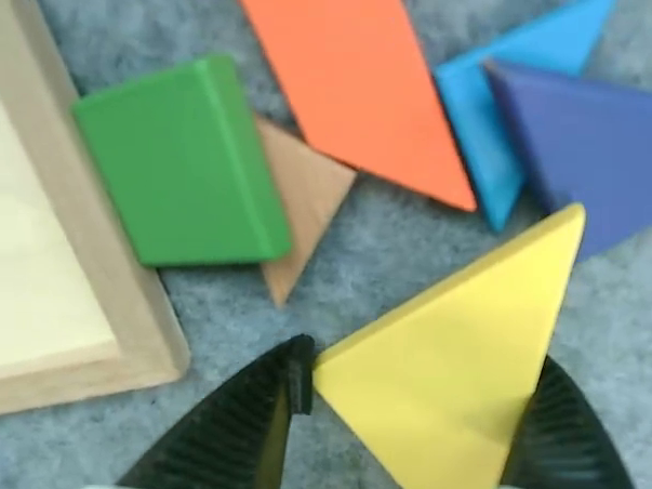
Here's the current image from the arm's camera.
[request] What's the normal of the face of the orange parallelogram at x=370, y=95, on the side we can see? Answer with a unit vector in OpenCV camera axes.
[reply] x=-0.11, y=0.36, z=-0.93
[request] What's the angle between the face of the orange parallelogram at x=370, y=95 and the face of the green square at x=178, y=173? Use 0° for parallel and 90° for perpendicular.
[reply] 20 degrees
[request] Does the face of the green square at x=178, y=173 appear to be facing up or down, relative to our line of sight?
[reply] down
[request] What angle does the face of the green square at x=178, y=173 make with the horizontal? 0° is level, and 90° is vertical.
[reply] 21 degrees
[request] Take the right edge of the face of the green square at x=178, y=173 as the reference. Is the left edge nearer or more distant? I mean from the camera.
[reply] more distant
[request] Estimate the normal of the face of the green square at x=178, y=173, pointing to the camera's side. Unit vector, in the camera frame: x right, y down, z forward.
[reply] x=-0.42, y=0.42, z=-0.80
